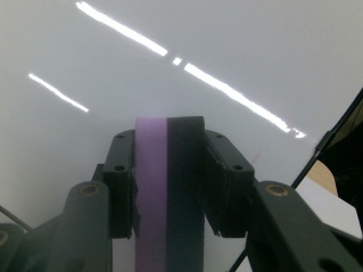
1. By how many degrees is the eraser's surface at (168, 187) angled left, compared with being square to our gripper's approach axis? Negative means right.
4
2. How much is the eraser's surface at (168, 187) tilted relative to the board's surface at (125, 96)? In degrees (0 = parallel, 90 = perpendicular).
1°
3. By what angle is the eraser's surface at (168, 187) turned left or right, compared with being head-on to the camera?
2° right
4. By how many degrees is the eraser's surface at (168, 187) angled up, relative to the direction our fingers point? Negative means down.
16
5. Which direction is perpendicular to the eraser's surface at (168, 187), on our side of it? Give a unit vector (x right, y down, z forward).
(0.09, 0.02, -1.00)
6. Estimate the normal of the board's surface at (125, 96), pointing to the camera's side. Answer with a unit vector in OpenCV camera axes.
(0.08, 0.03, -1.00)
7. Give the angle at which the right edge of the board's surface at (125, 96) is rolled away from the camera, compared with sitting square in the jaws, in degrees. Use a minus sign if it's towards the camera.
-4
